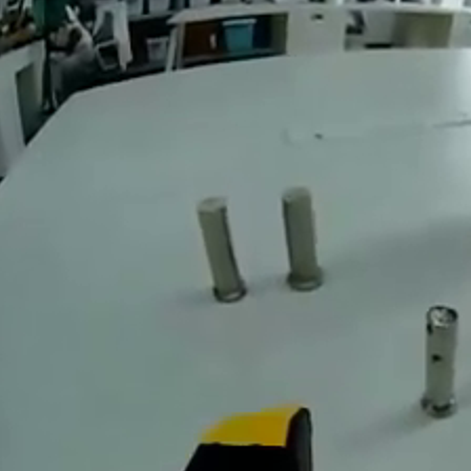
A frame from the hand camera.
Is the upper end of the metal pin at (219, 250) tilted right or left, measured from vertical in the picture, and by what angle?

Left by 12°.

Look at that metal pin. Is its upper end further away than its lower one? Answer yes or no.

No.

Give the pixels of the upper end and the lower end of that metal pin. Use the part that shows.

(209, 198) and (231, 301)

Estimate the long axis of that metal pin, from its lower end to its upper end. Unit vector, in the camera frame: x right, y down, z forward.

x=-0.17, y=-0.86, z=-0.48

